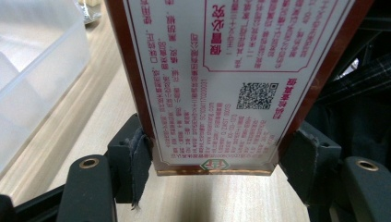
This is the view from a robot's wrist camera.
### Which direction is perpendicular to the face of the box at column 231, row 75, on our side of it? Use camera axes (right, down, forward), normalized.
[-0.02, 0.68, -0.74]

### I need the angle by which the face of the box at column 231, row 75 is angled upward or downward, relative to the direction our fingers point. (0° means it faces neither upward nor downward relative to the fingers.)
down by 25°

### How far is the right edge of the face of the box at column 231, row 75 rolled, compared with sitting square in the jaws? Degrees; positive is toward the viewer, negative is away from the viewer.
1

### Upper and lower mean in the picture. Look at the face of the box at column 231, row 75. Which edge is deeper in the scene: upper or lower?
lower

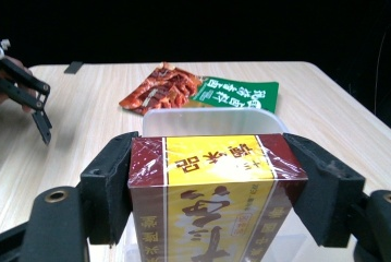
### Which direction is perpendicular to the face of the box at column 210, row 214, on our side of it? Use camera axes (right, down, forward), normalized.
[0.13, 0.60, -0.79]

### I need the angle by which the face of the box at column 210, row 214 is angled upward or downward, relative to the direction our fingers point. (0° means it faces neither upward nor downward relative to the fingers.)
down by 19°

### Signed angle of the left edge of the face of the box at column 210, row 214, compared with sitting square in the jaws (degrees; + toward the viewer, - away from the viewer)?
6

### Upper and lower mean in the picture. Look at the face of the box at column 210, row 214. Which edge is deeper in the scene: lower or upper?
lower

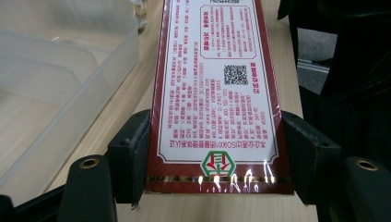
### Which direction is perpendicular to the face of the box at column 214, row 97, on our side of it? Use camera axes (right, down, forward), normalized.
[0.00, -0.40, -0.92]

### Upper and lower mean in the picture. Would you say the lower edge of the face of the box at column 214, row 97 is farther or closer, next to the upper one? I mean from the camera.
closer

